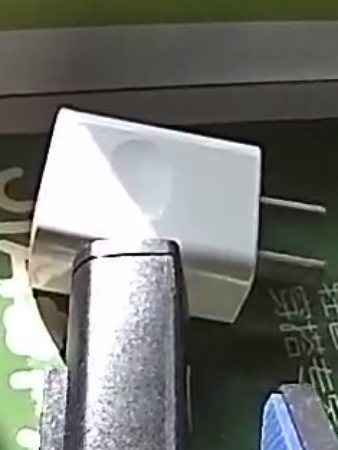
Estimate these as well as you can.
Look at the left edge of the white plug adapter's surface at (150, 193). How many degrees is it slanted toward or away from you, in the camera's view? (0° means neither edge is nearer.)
toward by 12°
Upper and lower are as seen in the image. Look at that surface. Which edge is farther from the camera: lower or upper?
upper
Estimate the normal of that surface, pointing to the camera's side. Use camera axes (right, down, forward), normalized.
[0.18, -0.57, -0.80]
